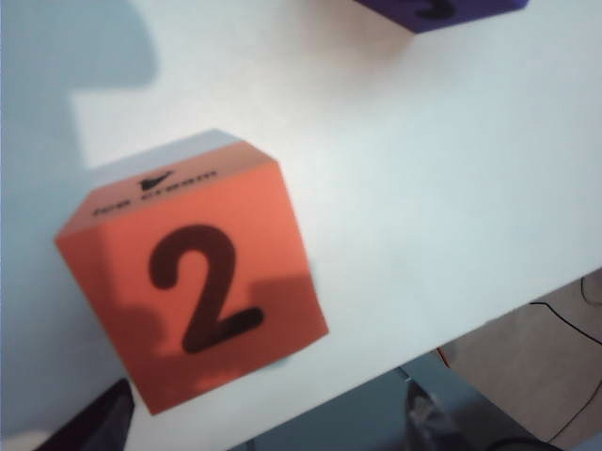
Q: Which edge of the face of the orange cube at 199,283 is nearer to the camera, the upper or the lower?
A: upper
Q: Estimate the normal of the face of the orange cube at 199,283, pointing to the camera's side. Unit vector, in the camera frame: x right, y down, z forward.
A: [0.29, 0.27, -0.92]
